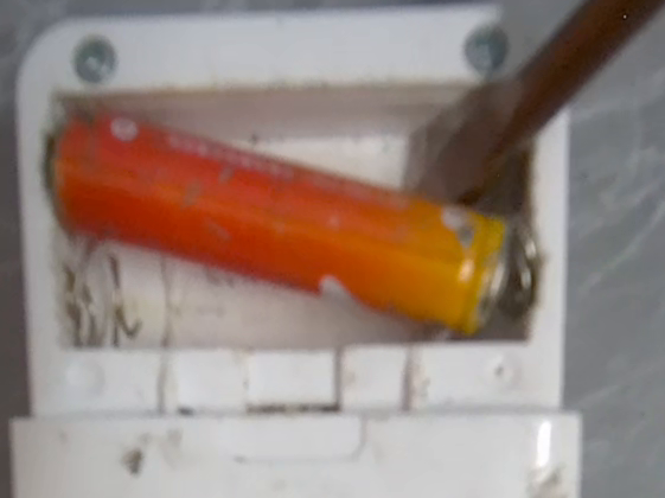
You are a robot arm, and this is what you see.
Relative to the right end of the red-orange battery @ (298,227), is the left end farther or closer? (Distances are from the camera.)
farther
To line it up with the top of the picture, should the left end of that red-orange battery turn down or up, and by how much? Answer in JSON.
{"turn": "down", "degrees": 16}
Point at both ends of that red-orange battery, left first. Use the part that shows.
(48,155) and (532,295)
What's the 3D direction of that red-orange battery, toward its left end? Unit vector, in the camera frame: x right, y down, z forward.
(-0.96, -0.24, 0.12)
